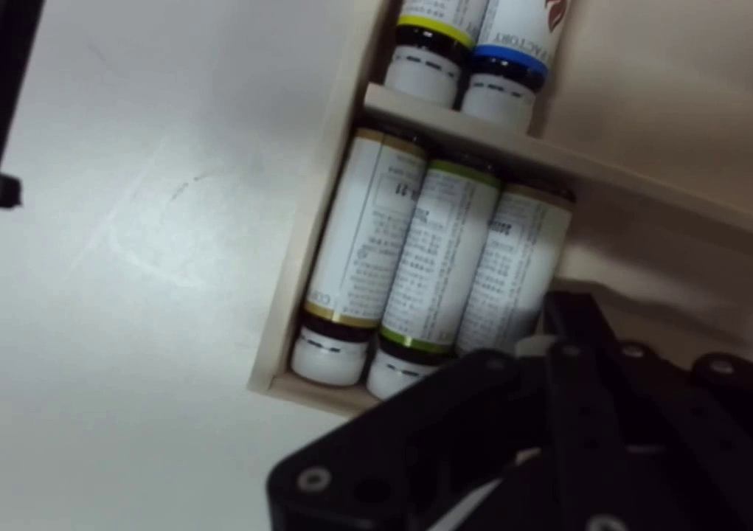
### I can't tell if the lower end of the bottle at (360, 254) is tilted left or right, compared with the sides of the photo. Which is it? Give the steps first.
Ends: lower (322, 383); upper (397, 127)
Result: left

